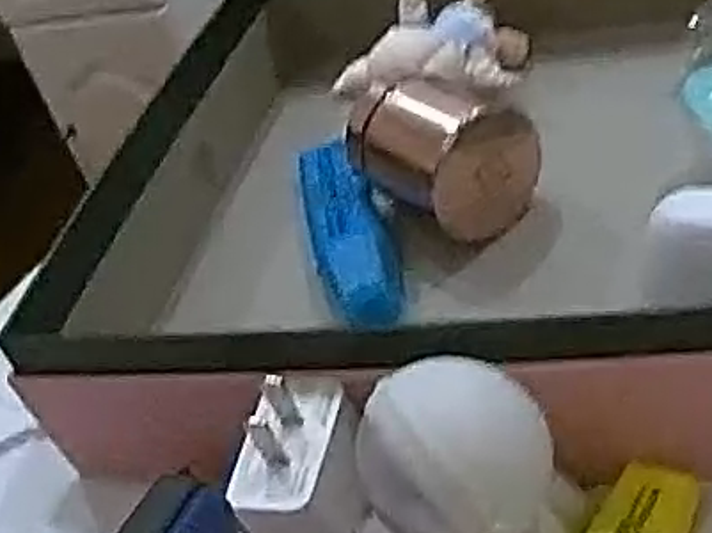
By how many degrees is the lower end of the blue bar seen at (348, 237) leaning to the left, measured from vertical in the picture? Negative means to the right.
-18
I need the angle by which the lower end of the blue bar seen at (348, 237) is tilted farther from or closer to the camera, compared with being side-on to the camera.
56 deg closer
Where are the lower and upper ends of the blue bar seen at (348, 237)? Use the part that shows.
(380, 332) and (319, 142)
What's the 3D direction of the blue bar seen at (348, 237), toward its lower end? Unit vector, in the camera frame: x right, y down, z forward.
[0.18, 0.56, -0.81]
